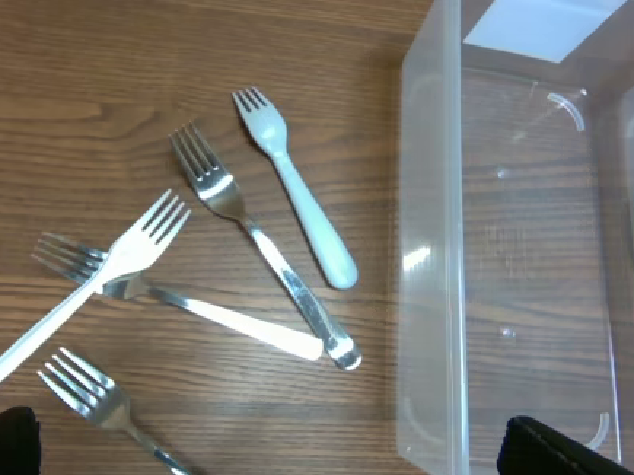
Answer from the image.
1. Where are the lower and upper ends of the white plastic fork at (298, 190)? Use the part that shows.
(349, 288) and (244, 87)
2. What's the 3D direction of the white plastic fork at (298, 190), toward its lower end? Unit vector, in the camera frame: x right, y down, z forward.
(0.46, 0.88, -0.13)
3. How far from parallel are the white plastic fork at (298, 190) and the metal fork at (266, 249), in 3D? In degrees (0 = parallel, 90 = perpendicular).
12 deg.
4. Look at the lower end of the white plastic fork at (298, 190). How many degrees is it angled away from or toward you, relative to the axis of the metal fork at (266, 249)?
4 deg toward.
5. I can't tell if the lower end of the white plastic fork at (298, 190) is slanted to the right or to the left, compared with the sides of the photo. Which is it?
Right.
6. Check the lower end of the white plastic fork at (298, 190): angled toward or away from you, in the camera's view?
Toward.
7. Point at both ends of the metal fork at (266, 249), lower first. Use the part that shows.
(357, 366) and (174, 131)
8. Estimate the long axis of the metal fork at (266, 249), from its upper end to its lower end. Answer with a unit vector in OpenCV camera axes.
(0.62, 0.78, -0.05)
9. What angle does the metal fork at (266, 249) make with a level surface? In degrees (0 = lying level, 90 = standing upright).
2 deg.
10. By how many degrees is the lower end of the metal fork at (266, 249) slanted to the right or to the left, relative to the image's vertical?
38 deg right.
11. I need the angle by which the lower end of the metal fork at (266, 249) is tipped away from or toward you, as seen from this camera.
6 deg toward.
